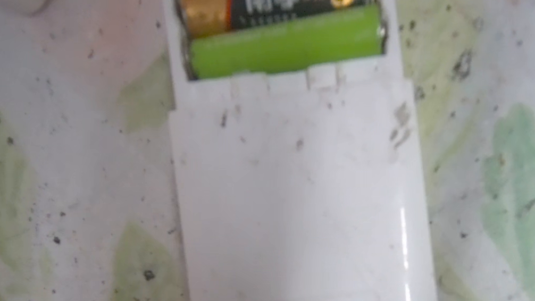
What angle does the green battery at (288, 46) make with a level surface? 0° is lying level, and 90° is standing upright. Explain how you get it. Ends: right (384, 30); left (189, 61)
Axis, left to right (right, down, forward): x=0.97, y=-0.17, z=-0.15
Up: x=-0.36, y=-0.29, z=-0.89
Result: 9°.
